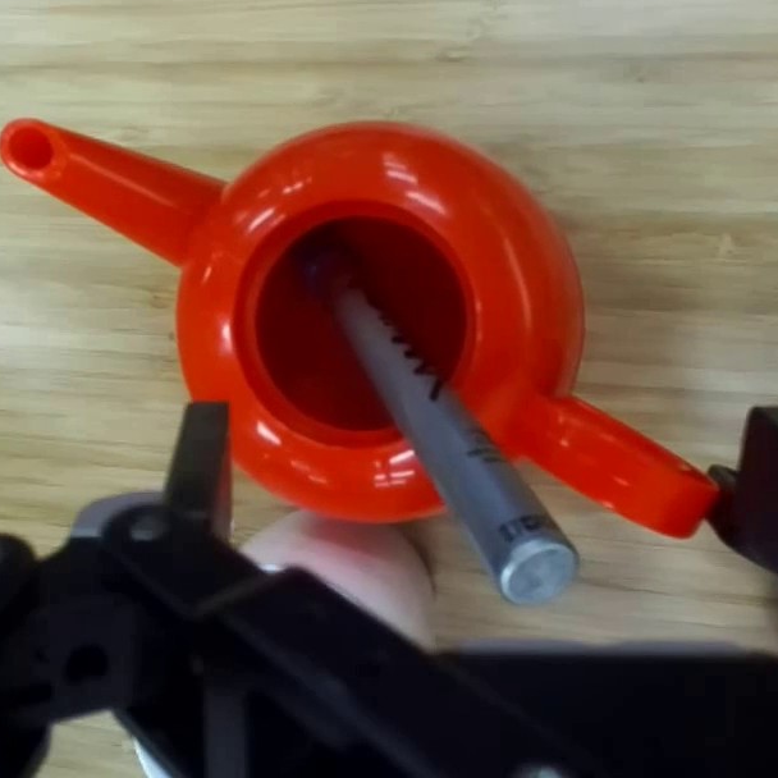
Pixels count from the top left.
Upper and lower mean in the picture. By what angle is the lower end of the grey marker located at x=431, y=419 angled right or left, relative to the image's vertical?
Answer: 35 deg right.
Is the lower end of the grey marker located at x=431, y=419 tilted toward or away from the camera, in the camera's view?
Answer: Toward the camera.
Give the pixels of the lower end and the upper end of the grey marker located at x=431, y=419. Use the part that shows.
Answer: x=557, y=596 and x=314, y=255
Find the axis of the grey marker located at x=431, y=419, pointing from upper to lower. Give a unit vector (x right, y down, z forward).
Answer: [0.33, 0.50, -0.80]
